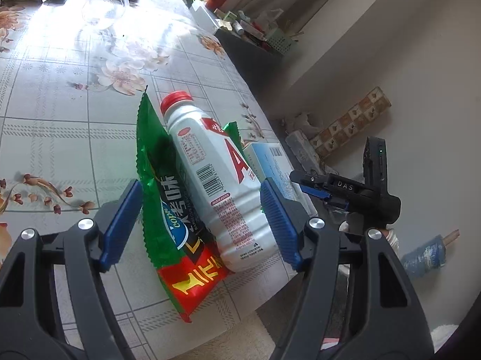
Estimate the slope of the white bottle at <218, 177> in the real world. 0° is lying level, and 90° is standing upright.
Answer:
5 deg
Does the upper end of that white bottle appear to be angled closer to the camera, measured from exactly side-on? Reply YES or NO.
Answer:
NO
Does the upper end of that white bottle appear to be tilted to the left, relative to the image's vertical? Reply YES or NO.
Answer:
YES
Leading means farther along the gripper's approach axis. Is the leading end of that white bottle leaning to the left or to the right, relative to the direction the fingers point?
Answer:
to the left
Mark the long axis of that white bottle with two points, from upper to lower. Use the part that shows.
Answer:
<172, 92> and <265, 259>
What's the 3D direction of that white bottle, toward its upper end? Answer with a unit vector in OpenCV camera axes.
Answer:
(-0.50, -0.84, 0.21)
